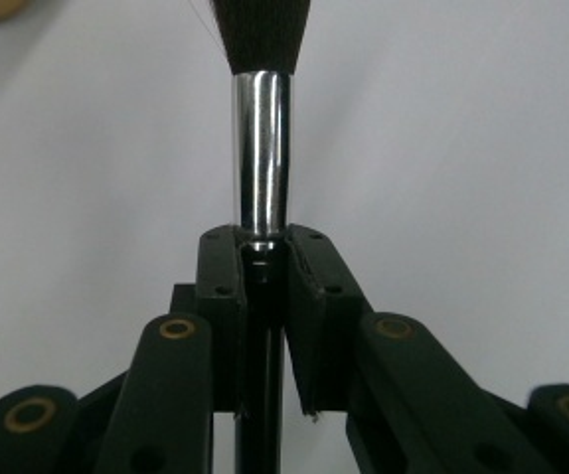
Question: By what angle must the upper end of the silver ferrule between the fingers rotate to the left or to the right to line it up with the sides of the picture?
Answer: 0 degrees

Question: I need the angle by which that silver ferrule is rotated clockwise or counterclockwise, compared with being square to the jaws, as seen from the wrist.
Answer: CCW by 2 degrees

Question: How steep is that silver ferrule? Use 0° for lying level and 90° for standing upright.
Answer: 22 degrees

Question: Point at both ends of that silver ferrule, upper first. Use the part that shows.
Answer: 261,71 and 262,251

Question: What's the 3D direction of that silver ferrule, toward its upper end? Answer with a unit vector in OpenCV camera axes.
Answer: x=0.00, y=-0.98, z=-0.22

